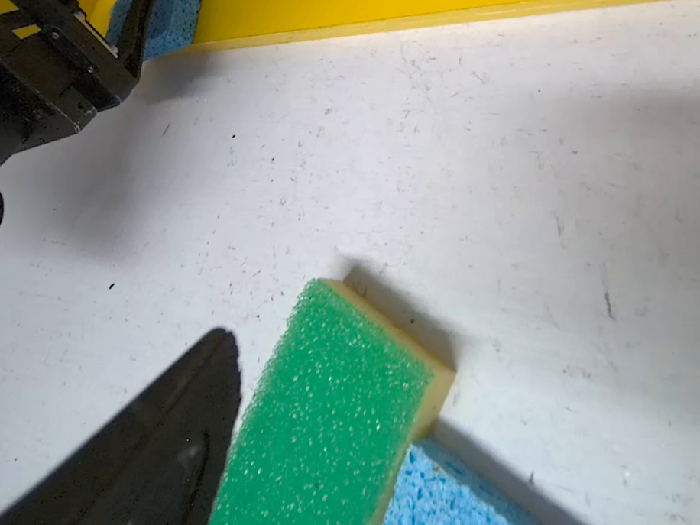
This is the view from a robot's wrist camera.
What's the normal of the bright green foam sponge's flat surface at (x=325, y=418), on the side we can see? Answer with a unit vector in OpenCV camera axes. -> (-0.62, -0.11, -0.77)
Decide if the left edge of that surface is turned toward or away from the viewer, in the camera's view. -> Away from the viewer.
